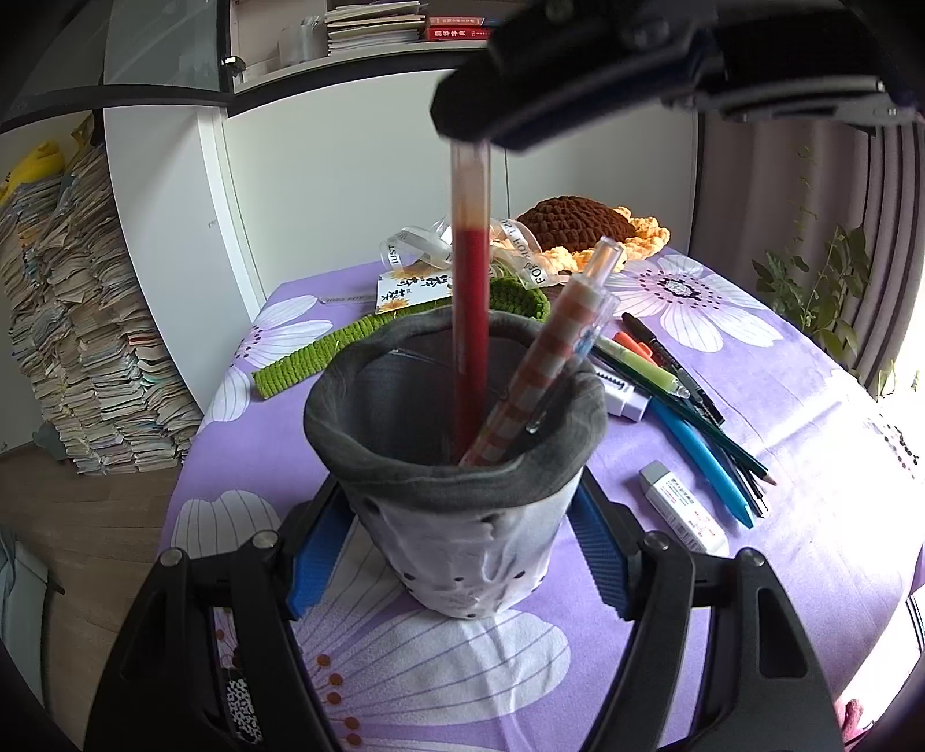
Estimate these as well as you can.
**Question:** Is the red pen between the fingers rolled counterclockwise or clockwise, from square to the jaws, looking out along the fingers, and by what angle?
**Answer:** 0 degrees

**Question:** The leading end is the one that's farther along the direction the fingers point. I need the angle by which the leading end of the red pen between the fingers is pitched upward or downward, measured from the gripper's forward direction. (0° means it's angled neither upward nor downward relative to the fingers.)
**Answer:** 75 degrees down

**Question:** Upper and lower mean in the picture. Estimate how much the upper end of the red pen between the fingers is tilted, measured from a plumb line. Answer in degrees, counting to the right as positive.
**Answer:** 5

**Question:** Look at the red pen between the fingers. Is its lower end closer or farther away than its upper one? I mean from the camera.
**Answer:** Farther away

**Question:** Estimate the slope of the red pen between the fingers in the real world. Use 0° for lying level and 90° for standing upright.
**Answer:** 81 degrees

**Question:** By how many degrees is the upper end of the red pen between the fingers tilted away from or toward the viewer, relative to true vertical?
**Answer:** 8 degrees away

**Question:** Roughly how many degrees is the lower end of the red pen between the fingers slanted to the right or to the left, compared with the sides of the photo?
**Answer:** 1 degree left

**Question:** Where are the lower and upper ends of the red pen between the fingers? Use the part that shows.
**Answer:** x=468, y=463 and x=473, y=141

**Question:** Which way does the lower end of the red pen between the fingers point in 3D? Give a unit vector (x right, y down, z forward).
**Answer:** [0.00, 0.87, 0.50]

